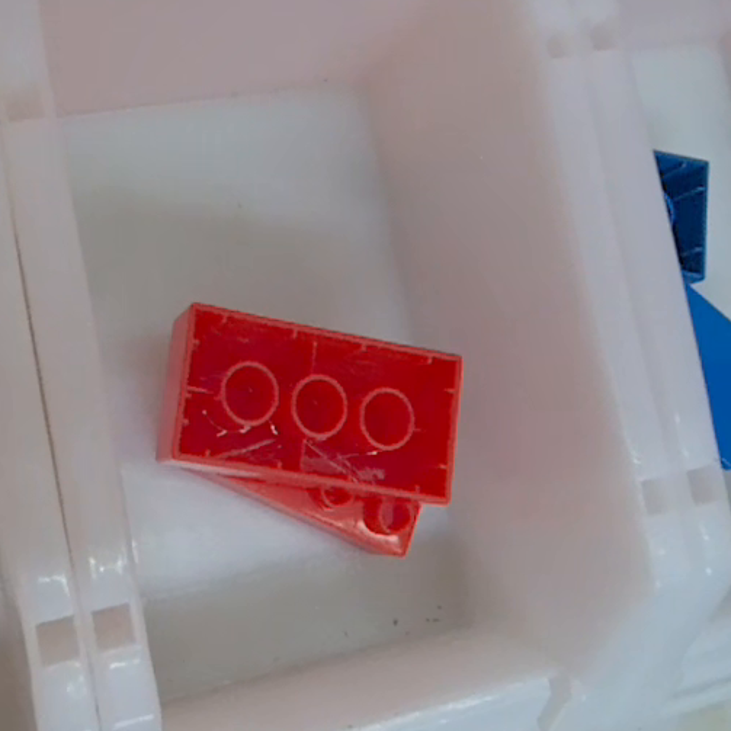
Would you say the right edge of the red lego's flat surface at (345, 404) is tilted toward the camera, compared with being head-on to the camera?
No.
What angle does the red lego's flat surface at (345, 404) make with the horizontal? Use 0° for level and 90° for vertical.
1 degree.
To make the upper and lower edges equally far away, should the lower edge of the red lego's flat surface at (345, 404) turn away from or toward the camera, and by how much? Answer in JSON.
{"turn": "away", "degrees": 7}
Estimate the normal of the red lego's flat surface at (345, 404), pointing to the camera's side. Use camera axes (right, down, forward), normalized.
(0.39, -0.15, -0.91)
